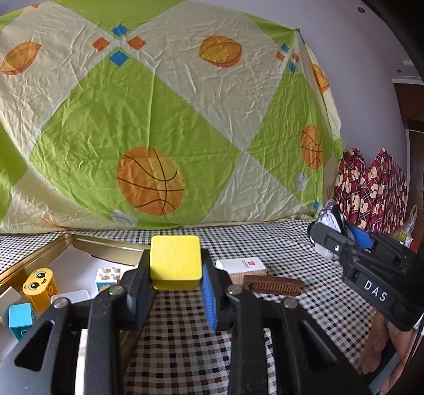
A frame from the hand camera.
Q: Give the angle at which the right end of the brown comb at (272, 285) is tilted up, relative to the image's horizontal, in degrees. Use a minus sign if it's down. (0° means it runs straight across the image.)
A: -8
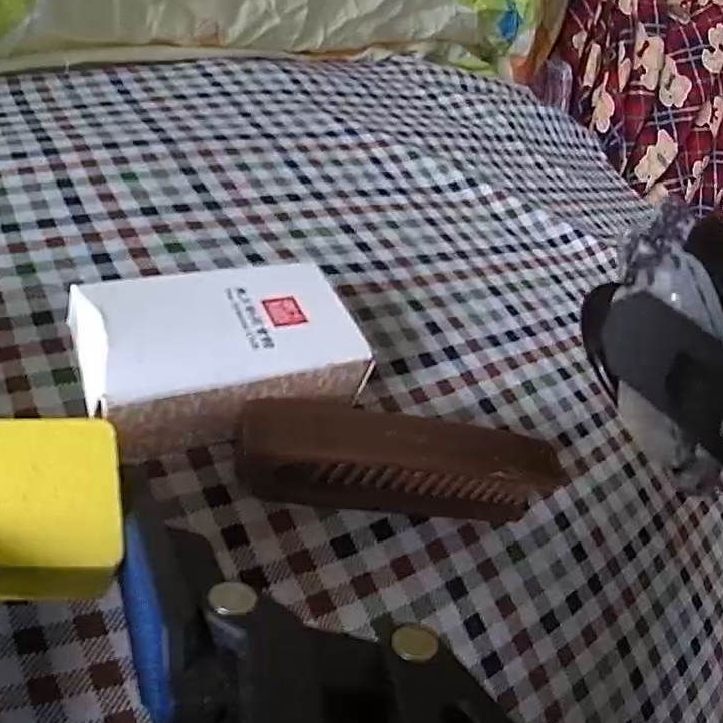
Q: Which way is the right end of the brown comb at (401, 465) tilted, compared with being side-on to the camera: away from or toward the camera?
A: away
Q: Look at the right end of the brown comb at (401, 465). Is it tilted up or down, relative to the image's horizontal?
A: down
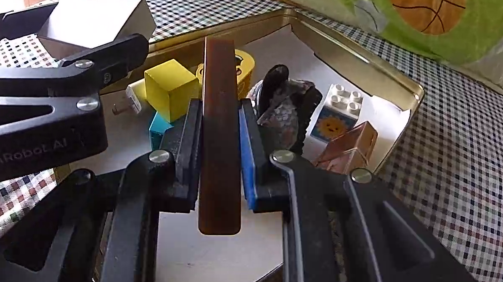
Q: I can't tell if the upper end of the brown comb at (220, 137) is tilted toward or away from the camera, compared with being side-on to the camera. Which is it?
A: away
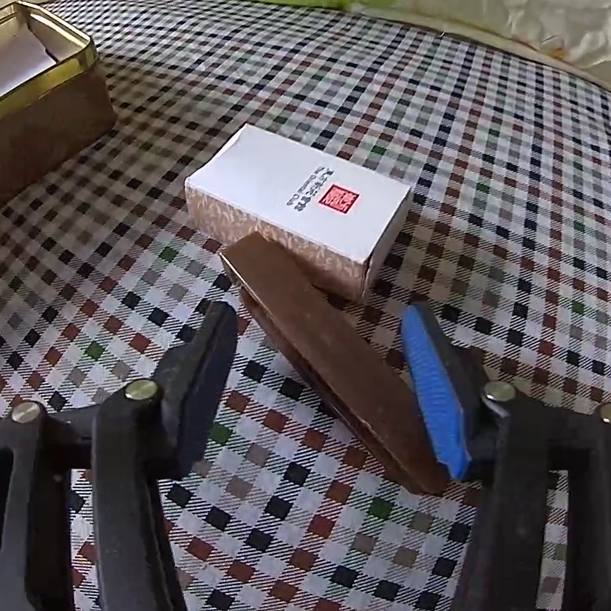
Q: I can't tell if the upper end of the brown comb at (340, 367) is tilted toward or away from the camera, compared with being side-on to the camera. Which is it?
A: away
